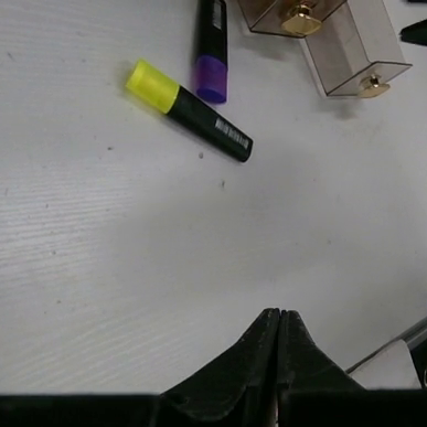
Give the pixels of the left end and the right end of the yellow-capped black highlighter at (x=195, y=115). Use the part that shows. (x=131, y=73) and (x=252, y=152)
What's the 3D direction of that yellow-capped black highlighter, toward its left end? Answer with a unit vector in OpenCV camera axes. [-0.81, -0.41, -0.42]
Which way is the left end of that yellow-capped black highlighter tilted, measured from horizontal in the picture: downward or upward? Upward.
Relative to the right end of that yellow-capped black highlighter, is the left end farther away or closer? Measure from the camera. Closer.
